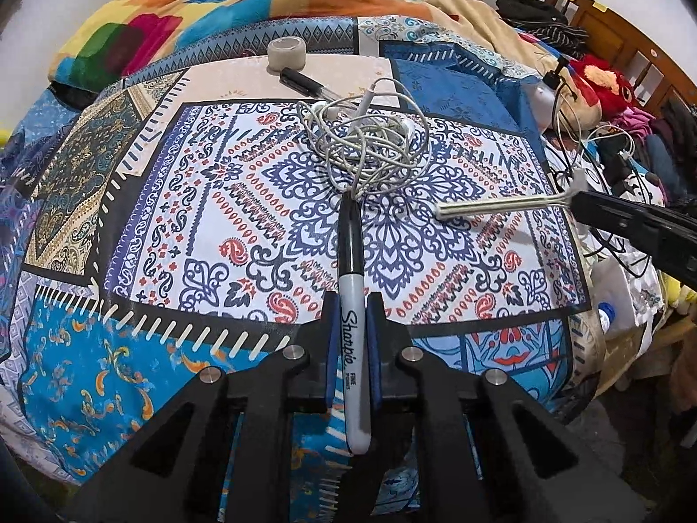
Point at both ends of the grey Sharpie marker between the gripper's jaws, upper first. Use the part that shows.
column 349, row 191 and column 358, row 454

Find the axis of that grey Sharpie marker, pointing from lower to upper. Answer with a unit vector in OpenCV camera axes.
[-0.03, -0.92, 0.40]

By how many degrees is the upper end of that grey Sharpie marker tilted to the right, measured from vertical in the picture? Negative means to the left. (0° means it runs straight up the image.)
-2

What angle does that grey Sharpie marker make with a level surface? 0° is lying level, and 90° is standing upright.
1°

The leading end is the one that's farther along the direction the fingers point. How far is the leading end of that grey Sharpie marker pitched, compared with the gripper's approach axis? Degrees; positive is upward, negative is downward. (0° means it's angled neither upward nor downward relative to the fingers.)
45

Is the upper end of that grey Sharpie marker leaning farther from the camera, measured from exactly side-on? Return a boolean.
true

